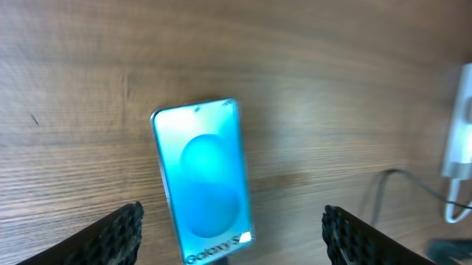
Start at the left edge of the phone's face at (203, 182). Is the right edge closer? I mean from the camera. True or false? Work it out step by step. Normal (right, down, forward): x=0.43, y=0.16, z=-0.89
Result: False
